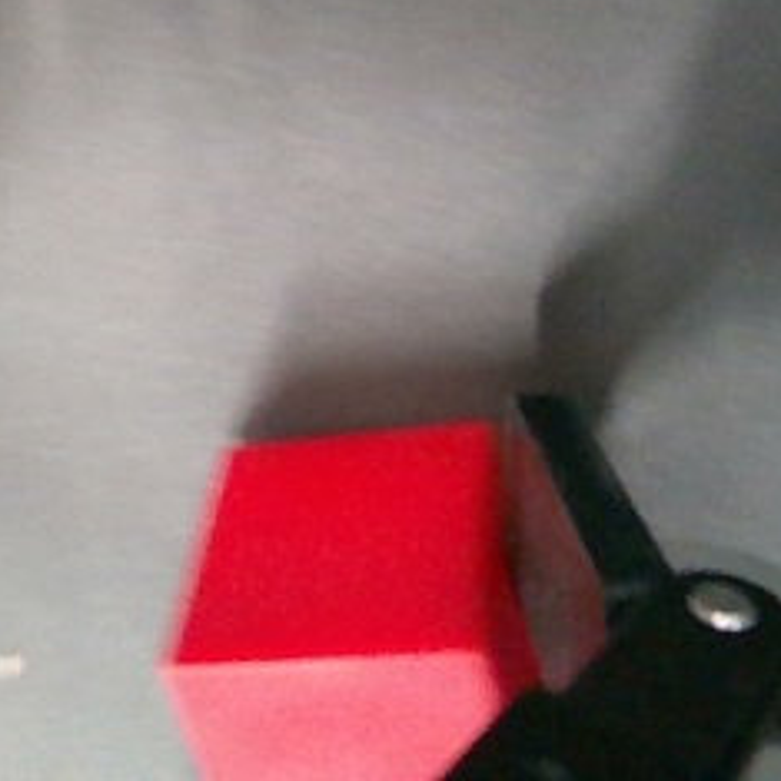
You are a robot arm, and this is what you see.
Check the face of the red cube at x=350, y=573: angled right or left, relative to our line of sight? left
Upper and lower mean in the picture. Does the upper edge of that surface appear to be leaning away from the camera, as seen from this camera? yes
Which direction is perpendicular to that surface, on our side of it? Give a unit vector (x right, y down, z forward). x=-0.20, y=-0.80, z=-0.57
